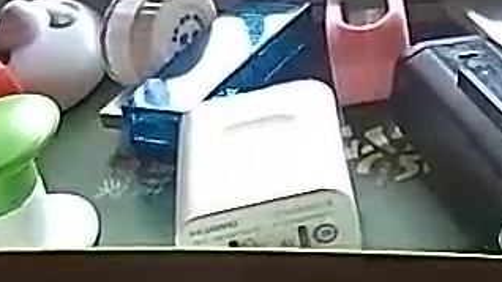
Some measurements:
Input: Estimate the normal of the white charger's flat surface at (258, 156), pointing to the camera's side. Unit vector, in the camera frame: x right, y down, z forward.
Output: [-0.19, -0.82, -0.54]
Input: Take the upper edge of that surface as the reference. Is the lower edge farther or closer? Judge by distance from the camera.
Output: closer
